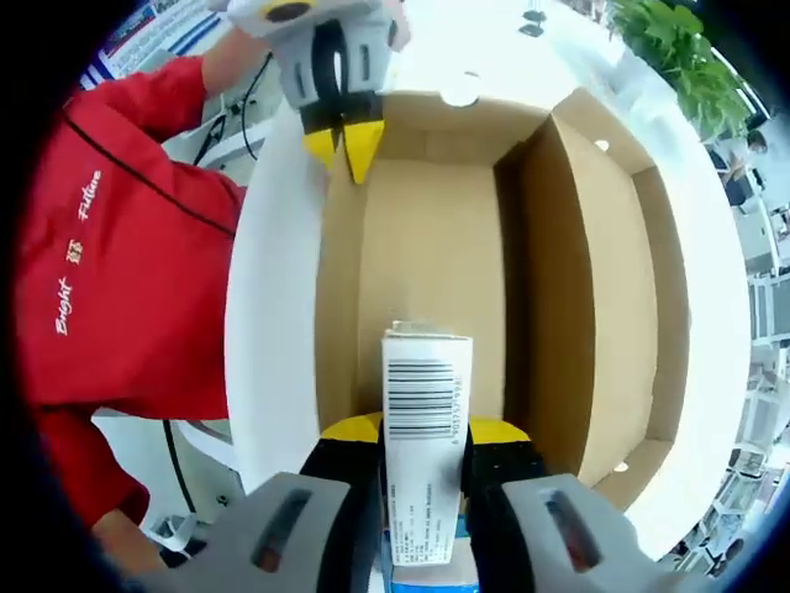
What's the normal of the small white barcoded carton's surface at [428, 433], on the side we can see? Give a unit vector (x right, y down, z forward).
[-0.01, -0.08, -1.00]
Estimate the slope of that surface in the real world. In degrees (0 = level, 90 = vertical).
5 deg
